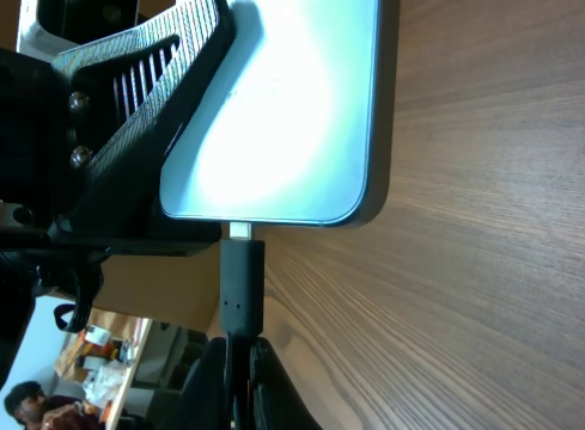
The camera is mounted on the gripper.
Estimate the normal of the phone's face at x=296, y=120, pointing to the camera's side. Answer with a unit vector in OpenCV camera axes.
x=-0.59, y=-0.09, z=-0.80
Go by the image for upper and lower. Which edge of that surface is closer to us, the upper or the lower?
The lower edge
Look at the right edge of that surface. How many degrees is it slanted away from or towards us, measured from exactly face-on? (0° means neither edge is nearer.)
38 degrees towards us
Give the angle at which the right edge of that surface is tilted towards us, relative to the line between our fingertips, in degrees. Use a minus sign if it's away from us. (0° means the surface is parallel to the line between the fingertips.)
43
